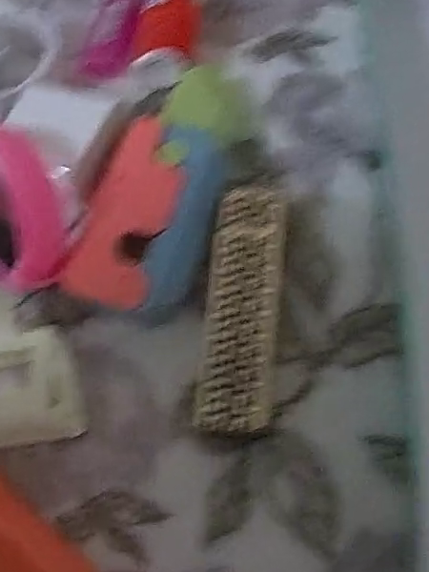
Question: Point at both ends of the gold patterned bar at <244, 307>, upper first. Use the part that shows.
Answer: <257, 175> and <229, 439>

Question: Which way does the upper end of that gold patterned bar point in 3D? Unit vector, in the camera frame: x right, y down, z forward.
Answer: (0.11, -0.94, 0.33)

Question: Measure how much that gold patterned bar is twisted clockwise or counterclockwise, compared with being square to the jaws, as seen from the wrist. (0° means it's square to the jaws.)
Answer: 8° clockwise.

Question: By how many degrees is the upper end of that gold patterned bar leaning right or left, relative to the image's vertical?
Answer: 6° right.

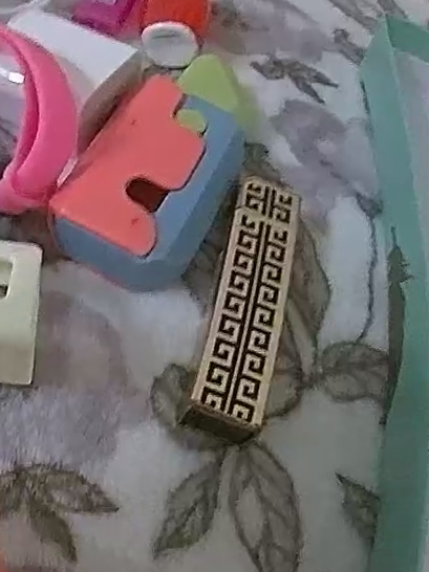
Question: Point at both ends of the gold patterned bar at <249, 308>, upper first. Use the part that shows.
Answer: <268, 179> and <221, 436>

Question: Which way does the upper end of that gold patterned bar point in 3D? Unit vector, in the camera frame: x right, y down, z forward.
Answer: (0.19, -0.81, 0.55)

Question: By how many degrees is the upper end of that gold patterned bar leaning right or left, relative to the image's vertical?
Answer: 10° right.

